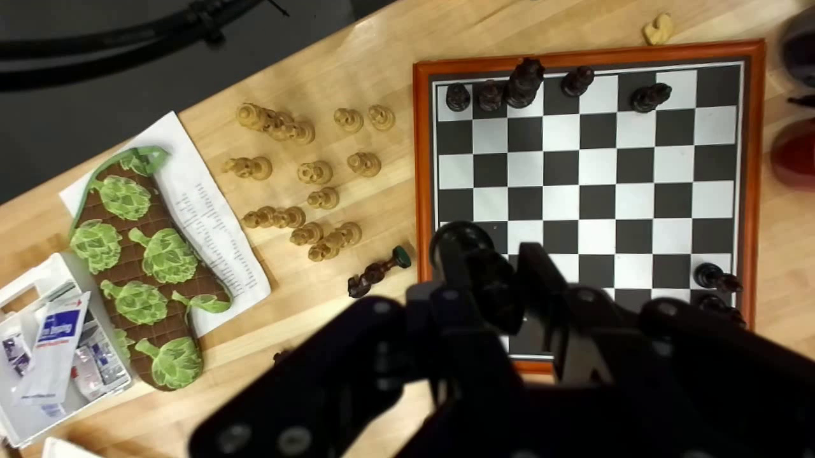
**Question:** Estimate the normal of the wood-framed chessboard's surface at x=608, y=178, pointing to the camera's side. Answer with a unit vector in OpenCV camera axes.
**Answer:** [-0.16, 0.09, -0.98]

